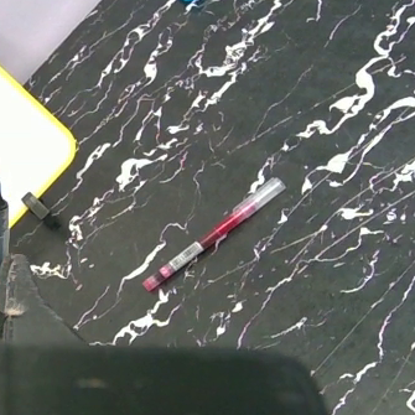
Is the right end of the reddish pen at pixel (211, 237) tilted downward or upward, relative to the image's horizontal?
up

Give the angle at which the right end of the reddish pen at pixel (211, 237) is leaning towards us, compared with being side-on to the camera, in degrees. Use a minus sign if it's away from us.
-6

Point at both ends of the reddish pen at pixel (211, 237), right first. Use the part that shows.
(281, 182) and (145, 288)

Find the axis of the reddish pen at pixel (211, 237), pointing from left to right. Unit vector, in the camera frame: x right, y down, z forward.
x=0.76, y=-0.63, z=0.13

